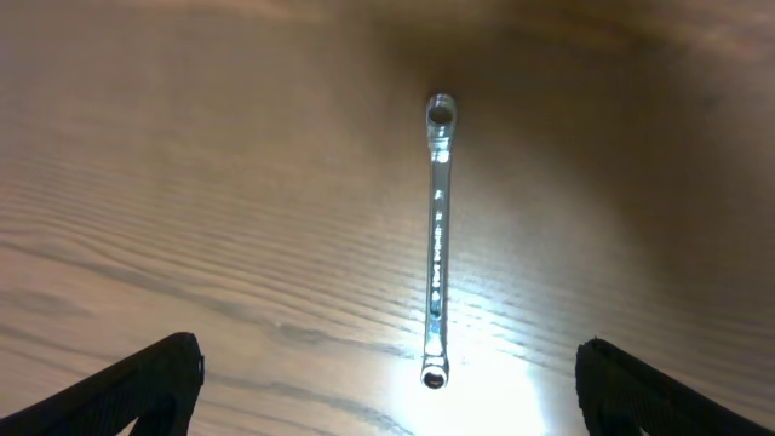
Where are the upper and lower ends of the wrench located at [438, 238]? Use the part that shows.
[442, 93] and [433, 388]

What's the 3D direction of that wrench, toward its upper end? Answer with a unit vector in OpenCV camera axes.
(0.02, -1.00, -0.09)

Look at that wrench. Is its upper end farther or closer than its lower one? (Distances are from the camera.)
Closer.

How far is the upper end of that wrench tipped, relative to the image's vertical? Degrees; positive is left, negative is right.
-2

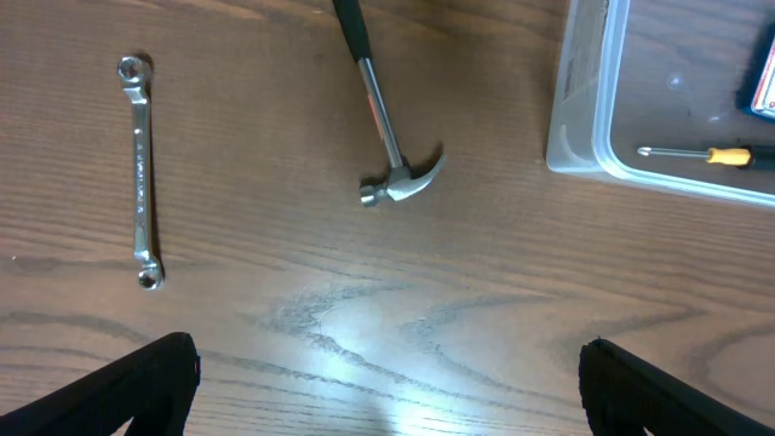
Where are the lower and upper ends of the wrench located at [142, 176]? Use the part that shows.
[147, 290] and [138, 56]

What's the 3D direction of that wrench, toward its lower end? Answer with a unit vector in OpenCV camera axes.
(0.05, 1.00, -0.01)

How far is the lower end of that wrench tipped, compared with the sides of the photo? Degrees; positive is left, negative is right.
-2

